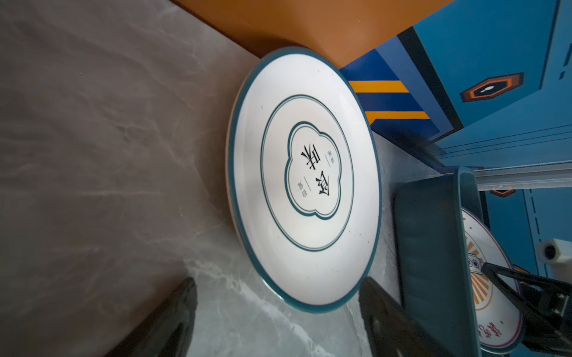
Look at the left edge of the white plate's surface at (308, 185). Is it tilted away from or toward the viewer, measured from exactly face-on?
toward
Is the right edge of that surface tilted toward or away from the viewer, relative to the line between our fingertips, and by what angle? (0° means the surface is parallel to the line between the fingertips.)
away by 41°
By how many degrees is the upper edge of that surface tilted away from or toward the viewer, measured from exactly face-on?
away by 7°
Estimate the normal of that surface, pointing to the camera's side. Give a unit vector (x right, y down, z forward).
(0.68, -0.10, -0.72)
